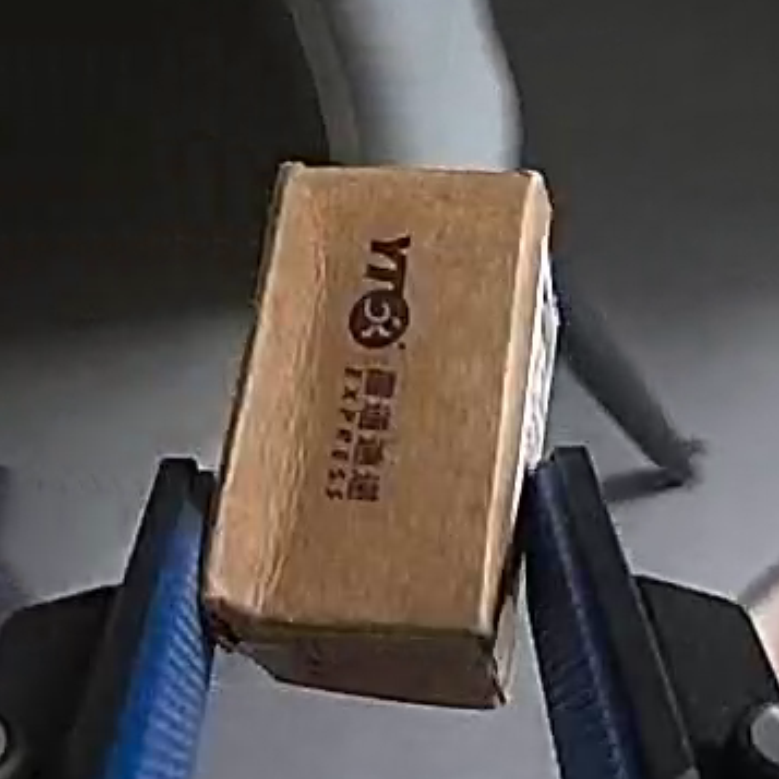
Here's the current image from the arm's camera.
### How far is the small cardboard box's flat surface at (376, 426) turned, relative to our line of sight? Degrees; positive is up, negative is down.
23

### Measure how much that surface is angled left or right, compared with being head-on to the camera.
8 deg left

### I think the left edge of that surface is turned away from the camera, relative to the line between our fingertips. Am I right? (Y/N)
Y

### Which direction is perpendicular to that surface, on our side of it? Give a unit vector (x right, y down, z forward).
x=-0.13, y=-0.42, z=-0.90

